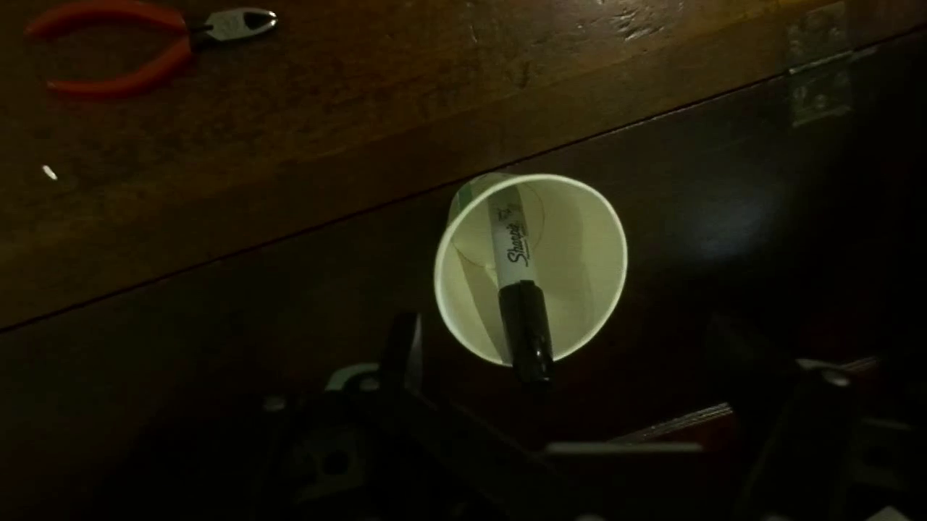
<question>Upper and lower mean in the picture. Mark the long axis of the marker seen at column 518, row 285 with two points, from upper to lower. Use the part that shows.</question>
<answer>column 504, row 188 and column 533, row 384</answer>
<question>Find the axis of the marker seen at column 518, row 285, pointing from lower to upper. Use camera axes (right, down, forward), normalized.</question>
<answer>(-0.06, -0.78, 0.63)</answer>
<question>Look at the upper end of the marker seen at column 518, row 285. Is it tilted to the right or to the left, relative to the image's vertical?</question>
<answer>left</answer>
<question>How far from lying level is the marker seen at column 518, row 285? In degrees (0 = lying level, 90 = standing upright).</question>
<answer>56 deg</answer>
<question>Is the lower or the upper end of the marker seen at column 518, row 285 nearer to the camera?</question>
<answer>lower</answer>
